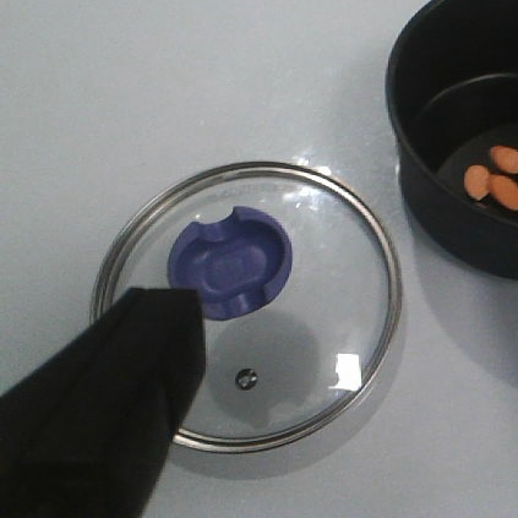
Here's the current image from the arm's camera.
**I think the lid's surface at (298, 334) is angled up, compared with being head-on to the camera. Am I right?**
yep

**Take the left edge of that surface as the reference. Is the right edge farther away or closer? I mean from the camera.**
closer

